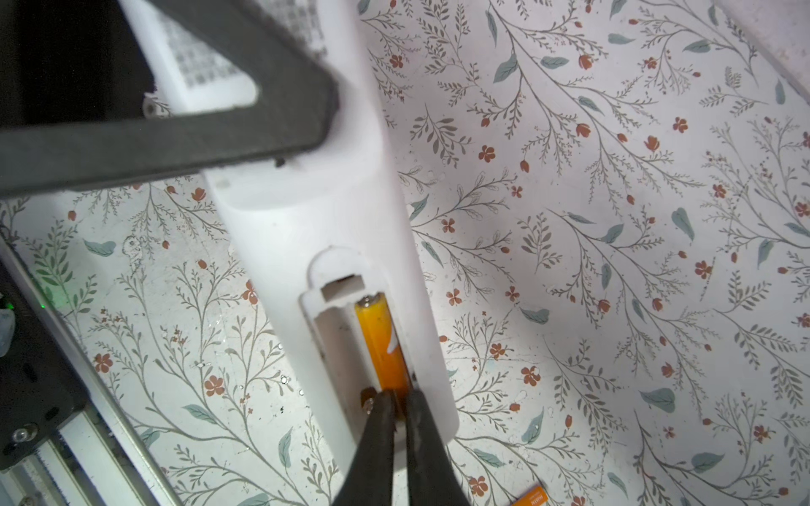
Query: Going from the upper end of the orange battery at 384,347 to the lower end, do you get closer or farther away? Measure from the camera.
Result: Farther away.
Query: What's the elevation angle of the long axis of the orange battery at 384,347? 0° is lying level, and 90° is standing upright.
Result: 23°.
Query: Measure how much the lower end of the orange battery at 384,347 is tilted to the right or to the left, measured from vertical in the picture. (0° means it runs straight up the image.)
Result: 18° to the right.
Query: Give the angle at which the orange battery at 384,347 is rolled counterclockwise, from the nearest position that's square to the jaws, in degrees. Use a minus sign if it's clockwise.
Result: 16
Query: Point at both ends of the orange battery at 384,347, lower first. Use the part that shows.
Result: 403,404 and 367,296
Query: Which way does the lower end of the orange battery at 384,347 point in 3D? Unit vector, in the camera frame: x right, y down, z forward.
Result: [0.27, 0.91, 0.30]
